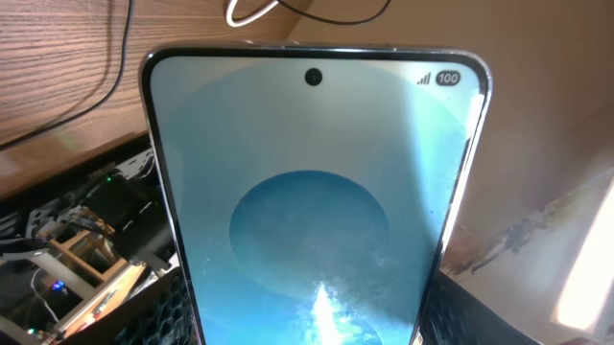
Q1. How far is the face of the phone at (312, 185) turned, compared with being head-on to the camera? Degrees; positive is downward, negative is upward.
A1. 27

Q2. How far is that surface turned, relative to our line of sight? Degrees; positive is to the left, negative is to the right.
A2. 1

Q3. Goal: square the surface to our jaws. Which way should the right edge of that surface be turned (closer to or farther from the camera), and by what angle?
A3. Turn it 1° farther from the camera.

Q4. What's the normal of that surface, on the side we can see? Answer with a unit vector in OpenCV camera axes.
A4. (-0.02, 0.42, -0.91)

